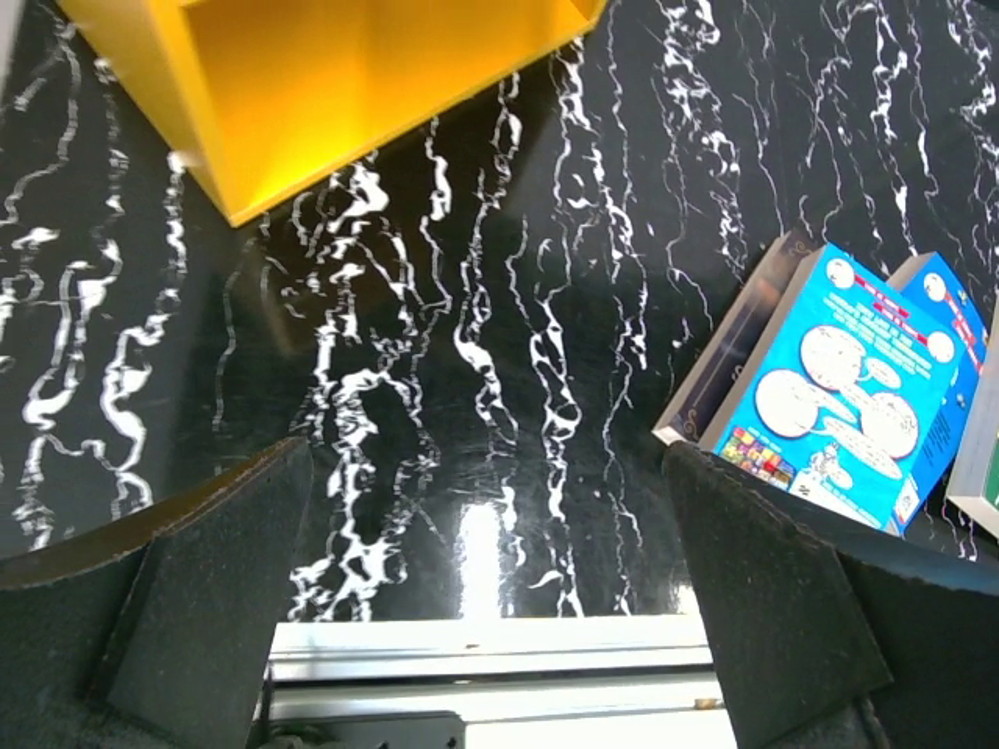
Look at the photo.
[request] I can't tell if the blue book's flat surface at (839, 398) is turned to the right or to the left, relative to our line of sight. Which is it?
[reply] Right
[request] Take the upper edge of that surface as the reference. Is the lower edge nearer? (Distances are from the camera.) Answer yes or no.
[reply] Yes
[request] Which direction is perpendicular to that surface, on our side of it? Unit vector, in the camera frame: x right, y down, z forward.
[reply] [0.18, -0.23, -0.96]
